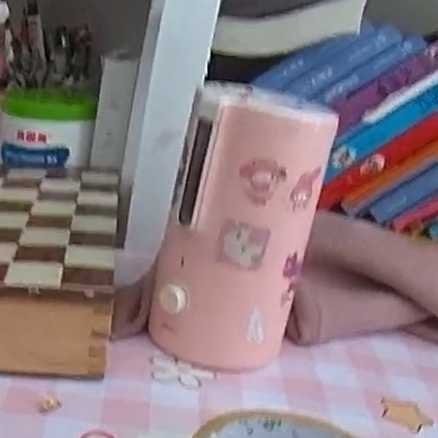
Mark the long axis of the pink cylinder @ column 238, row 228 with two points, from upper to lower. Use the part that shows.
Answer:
column 274, row 92 and column 204, row 367
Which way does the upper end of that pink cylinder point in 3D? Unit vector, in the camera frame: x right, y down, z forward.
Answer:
[0.21, -0.93, -0.29]
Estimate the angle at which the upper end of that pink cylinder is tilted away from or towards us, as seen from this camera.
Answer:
towards us by 18 degrees
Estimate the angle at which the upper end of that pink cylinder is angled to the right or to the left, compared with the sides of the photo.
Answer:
to the right by 14 degrees
